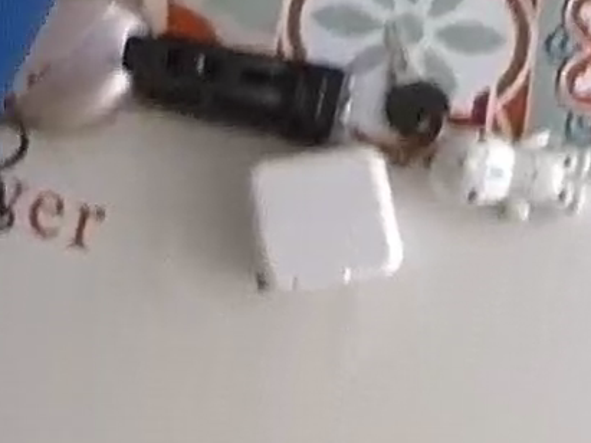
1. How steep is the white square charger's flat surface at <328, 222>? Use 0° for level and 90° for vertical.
3°.
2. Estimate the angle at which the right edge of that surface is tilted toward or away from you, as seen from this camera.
0°.
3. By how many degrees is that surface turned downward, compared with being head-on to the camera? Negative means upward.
-1
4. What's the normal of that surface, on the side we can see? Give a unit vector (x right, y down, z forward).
[-0.04, -0.02, -1.00]
